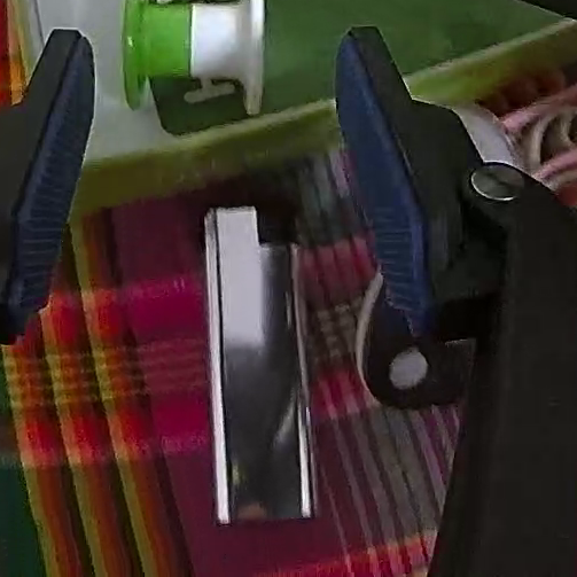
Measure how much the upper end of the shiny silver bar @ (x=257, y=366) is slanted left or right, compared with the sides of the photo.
left by 4 deg

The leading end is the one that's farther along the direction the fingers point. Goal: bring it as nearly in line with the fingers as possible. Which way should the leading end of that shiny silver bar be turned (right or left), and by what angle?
turn it right by 3 deg

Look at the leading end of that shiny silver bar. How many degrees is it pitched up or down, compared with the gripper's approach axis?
up by 34 deg

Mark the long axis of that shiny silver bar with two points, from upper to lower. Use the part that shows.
(x=246, y=204) and (x=267, y=523)

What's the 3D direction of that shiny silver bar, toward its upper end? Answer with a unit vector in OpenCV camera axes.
x=-0.09, y=-0.99, z=0.10

